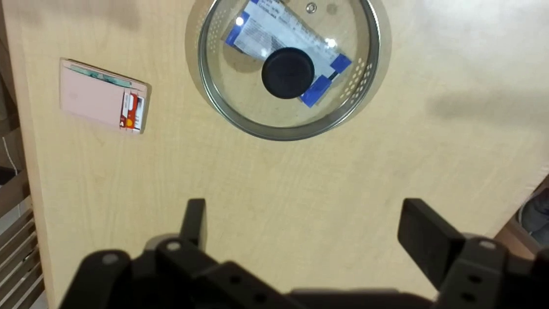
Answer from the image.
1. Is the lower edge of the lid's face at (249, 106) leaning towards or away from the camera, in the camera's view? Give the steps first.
Normal (right, down, forward): (0.01, 0.49, -0.87)
Result: Away.
